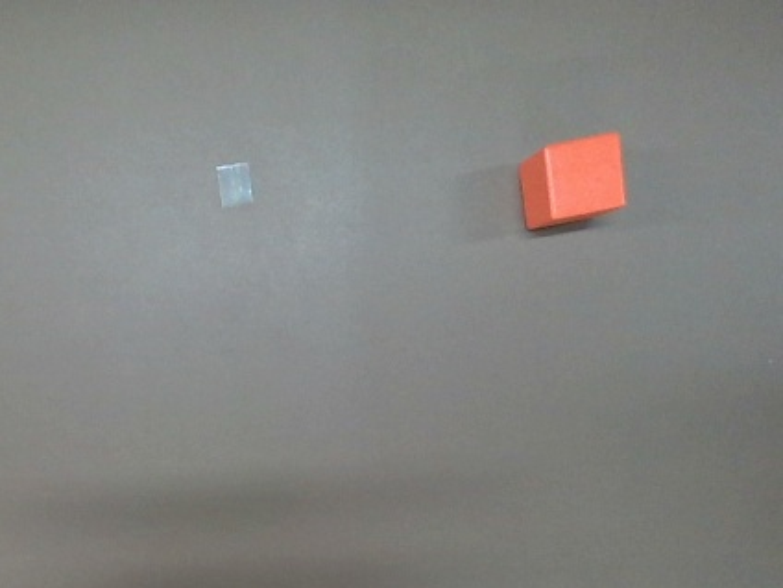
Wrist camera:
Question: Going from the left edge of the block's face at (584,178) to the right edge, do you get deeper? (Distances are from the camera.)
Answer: yep

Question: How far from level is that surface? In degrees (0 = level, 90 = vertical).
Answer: 7 degrees

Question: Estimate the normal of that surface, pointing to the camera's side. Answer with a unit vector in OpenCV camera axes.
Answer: x=0.11, y=0.06, z=-0.99

